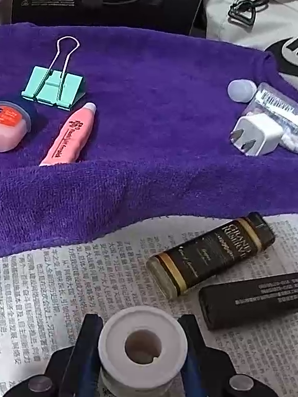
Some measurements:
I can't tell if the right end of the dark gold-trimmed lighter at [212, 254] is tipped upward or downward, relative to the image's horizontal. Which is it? up
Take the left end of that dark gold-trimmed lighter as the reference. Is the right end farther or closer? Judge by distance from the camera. farther
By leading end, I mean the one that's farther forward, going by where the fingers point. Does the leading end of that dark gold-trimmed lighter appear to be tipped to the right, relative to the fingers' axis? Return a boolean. true
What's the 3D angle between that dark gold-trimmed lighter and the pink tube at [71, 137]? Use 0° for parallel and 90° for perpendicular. 46 degrees
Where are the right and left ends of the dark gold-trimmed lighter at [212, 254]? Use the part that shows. [268, 224] and [155, 283]
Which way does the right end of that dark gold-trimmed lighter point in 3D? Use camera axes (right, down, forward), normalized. x=0.81, y=-0.28, z=0.52
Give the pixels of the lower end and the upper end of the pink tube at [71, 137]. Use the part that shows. [49, 171] and [93, 104]
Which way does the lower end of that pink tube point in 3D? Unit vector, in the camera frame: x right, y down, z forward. x=-0.17, y=0.67, z=-0.72
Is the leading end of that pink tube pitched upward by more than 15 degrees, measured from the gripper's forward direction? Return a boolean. true
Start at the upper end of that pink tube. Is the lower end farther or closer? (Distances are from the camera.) closer
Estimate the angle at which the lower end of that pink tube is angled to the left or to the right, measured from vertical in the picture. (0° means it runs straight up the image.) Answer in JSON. {"direction": "left", "degrees": 34}
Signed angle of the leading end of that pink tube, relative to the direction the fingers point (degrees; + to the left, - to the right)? -14
